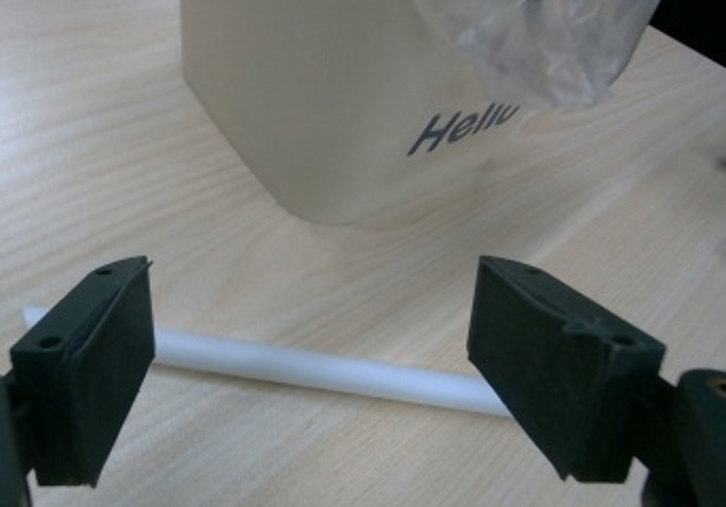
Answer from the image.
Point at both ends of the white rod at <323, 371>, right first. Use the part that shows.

<508, 400> and <154, 344>

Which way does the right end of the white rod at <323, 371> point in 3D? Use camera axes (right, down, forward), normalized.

(0.95, 0.17, 0.25)

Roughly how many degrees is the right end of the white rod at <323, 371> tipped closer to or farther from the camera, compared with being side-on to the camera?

farther by 13 degrees

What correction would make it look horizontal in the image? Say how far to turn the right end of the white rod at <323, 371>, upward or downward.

turn it up by 9 degrees

